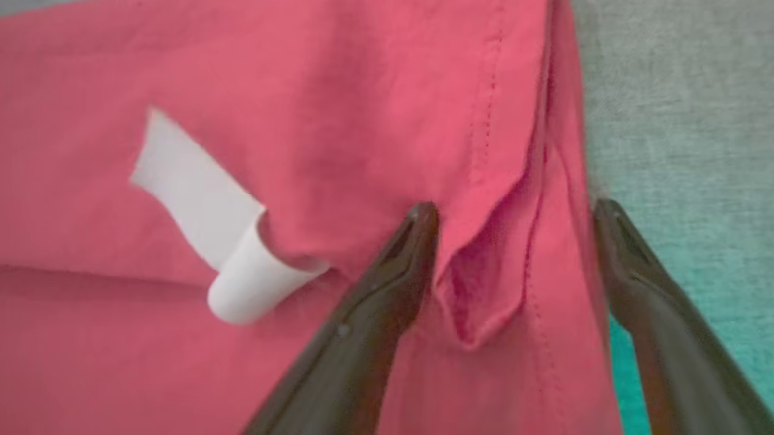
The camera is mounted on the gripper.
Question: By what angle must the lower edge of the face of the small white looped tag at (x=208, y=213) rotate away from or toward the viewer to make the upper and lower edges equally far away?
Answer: Turn it away from the viewer by 2°

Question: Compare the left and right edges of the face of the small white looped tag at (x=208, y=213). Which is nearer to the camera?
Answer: Right

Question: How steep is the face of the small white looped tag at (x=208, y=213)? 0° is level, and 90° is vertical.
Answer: 14°

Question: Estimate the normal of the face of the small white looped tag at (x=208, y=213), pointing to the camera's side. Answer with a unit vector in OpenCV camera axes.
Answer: [-0.52, 0.00, -0.85]

